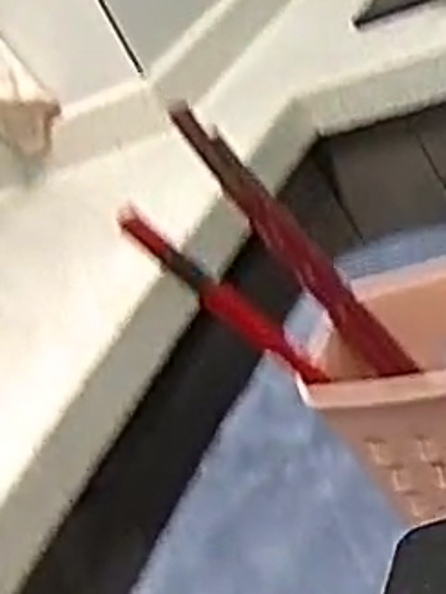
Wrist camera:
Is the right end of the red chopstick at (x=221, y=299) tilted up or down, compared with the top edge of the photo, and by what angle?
40 deg down
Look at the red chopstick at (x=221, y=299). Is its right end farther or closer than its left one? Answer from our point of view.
farther
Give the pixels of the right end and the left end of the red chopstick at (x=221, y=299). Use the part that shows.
(x=324, y=383) and (x=119, y=213)
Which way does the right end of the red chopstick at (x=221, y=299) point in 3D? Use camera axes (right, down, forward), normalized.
(0.76, 0.61, 0.22)
